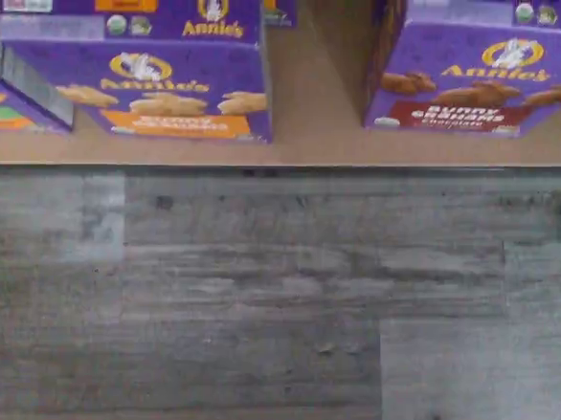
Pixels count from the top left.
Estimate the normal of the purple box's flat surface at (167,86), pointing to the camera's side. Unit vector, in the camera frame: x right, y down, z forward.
[-0.02, 0.99, -0.15]
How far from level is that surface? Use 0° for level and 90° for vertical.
90 degrees.
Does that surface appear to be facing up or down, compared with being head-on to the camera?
Down.
